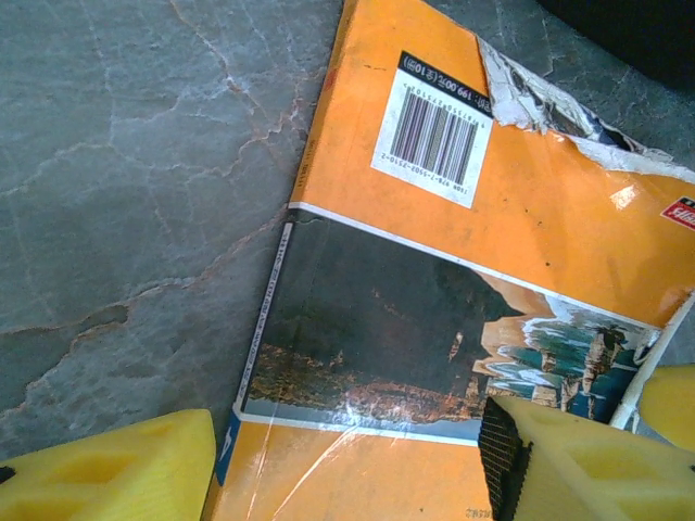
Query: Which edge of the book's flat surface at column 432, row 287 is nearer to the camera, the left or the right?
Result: The left edge
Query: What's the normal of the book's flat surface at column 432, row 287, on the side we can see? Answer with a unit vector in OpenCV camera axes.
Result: [0.40, 0.06, -0.91]
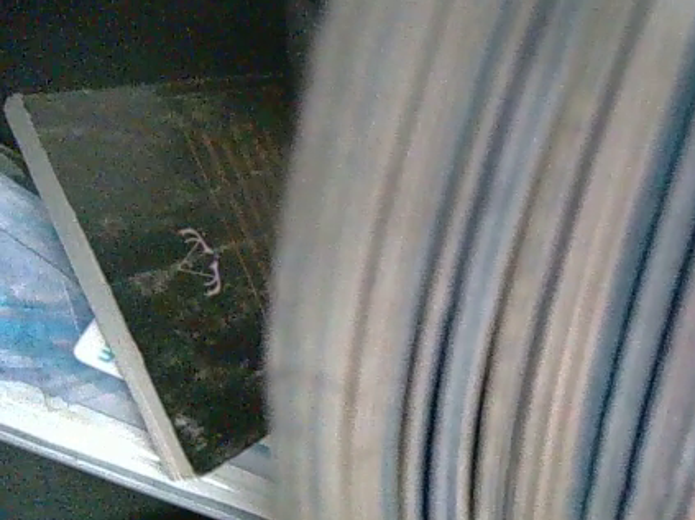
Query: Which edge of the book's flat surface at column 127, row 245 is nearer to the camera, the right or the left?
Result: The left edge
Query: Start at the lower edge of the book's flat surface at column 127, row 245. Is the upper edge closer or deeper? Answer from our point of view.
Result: Deeper
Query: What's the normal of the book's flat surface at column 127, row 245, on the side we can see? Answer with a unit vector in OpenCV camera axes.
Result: [0.70, -0.16, -0.69]
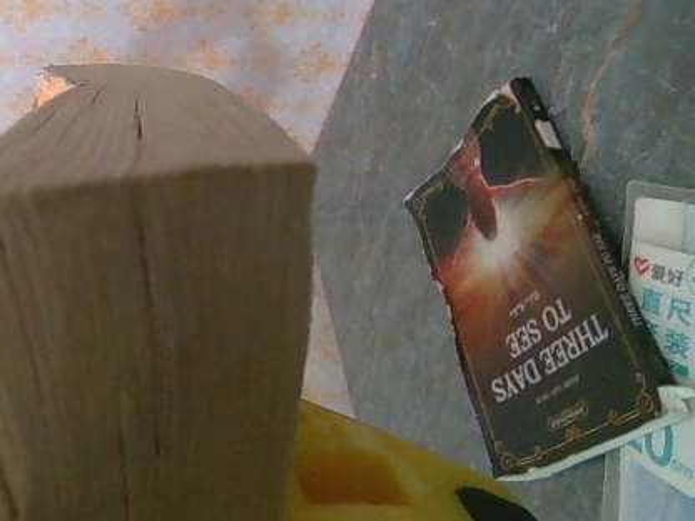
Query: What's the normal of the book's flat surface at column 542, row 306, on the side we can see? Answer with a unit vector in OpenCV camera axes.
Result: [-0.92, 0.00, -0.38]
